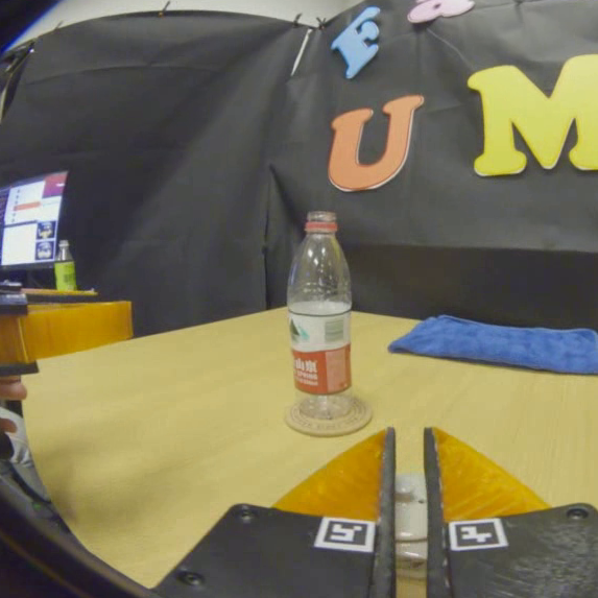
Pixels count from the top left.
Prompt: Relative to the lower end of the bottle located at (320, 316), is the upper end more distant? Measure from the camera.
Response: Nope.

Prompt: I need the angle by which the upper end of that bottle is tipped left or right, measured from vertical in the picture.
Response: 1° left.

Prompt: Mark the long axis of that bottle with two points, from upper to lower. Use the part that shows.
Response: (322, 212) and (326, 420)

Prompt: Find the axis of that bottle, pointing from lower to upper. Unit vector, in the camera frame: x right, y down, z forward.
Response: (-0.01, -0.99, -0.11)

